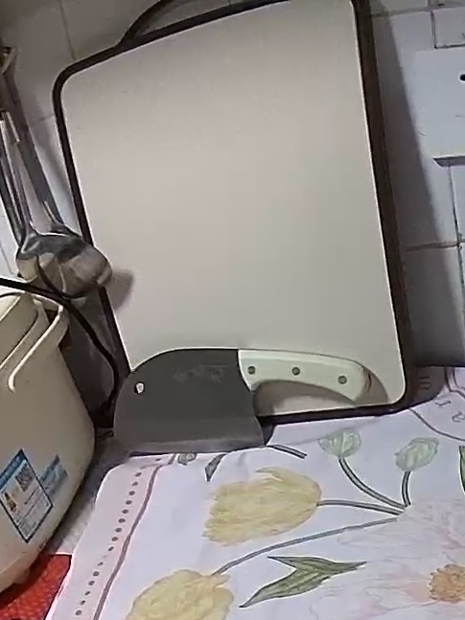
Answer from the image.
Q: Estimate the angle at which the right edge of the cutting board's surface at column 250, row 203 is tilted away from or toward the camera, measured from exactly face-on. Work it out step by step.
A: Normal (right, down, forward): x=-0.38, y=0.35, z=-0.86
Result: Toward by 23°.
